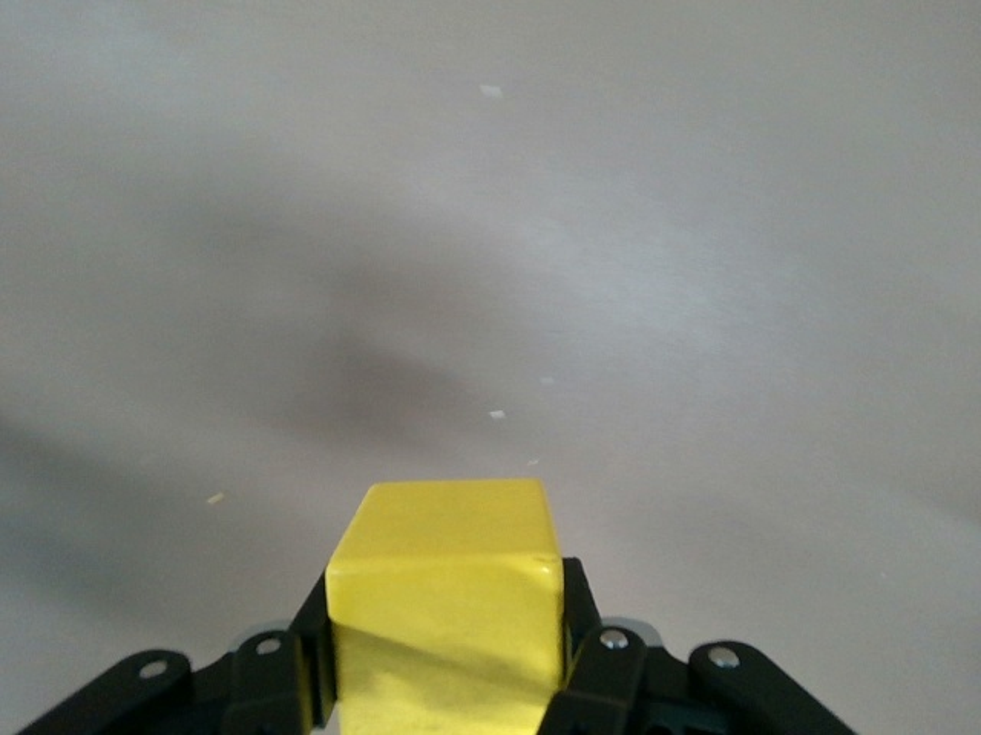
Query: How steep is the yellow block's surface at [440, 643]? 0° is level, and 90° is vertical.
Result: 5°
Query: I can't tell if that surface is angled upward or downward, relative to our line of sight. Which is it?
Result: Downward
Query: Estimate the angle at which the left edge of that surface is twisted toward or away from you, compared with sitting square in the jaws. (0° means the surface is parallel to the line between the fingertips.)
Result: 1° toward me
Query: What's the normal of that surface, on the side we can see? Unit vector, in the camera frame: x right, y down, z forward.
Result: (0.02, 0.10, -0.99)
